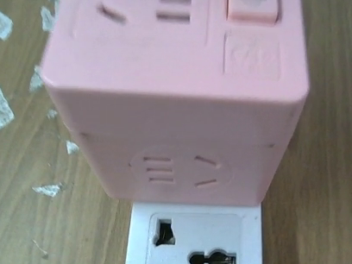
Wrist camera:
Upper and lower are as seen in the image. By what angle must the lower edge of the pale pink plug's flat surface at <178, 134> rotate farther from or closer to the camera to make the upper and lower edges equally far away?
turn it closer to the camera by 54°
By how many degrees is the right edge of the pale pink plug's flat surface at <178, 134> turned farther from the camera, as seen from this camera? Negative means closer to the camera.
-8
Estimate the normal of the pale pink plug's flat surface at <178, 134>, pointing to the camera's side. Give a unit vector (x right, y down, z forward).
[-0.09, 0.80, -0.59]
